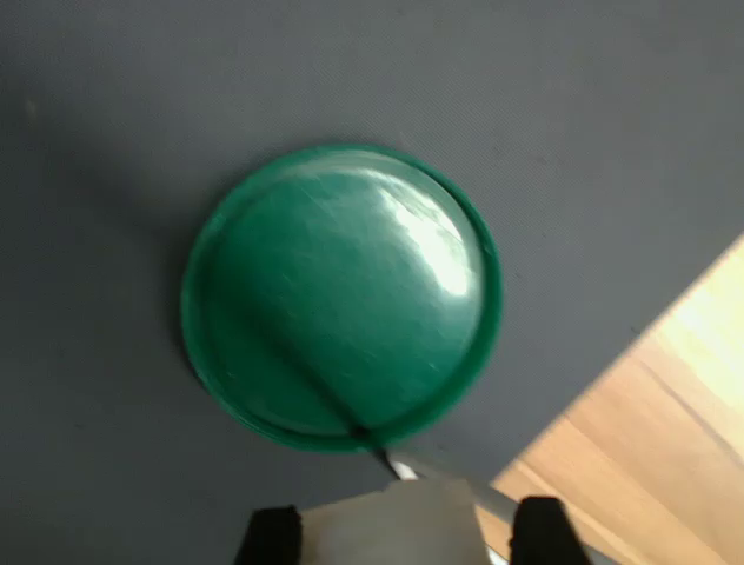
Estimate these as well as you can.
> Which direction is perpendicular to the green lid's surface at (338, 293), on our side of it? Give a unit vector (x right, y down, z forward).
(0.14, 0.30, -0.94)
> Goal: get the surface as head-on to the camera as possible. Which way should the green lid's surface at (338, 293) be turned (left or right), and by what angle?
turn it left by 6°
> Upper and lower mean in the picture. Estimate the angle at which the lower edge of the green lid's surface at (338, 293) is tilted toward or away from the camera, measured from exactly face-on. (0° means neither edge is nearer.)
away by 18°
